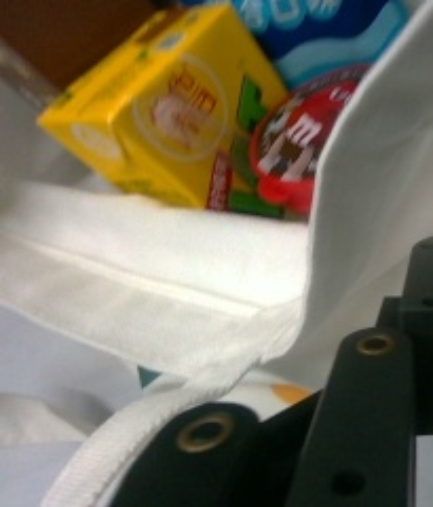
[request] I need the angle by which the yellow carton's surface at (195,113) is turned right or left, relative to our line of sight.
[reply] 32 degrees right
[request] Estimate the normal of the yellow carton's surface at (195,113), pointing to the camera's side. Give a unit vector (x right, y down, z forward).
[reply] x=0.56, y=0.10, z=-0.83
